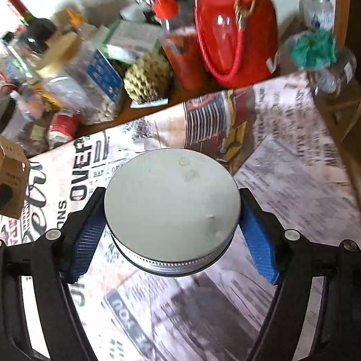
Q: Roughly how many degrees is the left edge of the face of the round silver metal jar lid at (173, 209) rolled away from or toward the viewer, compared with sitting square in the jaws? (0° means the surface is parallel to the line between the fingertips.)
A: 0°
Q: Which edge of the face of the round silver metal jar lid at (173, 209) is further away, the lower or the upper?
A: The upper edge
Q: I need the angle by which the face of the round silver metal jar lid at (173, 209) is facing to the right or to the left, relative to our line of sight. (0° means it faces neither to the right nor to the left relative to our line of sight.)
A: 1° to the right
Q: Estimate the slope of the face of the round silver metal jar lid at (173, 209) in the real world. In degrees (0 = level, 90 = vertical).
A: 27°
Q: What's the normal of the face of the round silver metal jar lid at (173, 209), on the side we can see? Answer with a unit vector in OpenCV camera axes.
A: (0.04, -0.57, -0.82)
